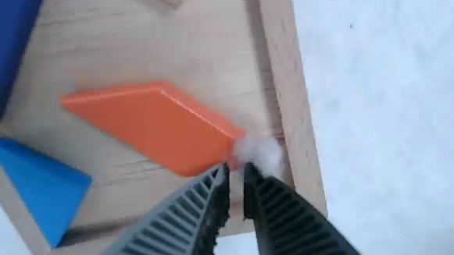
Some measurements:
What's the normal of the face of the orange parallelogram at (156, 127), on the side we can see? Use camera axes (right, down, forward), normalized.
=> (-0.07, 0.47, -0.88)
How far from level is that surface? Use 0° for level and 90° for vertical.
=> 4 deg
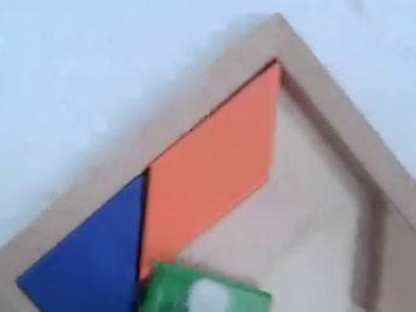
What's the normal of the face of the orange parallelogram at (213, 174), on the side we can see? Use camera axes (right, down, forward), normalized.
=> (0.18, -0.14, -0.97)
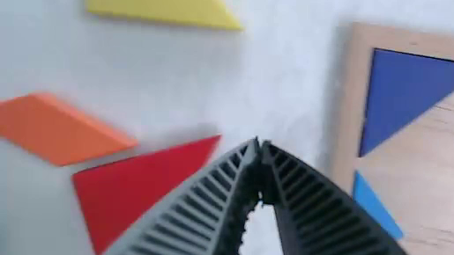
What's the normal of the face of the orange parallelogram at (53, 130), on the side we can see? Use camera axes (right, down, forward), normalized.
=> (-0.13, 0.11, -0.98)
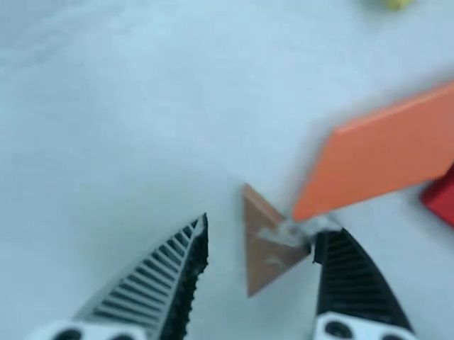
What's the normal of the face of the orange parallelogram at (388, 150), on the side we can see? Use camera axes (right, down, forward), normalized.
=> (-0.25, 0.28, -0.93)
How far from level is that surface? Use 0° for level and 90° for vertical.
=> 4 deg
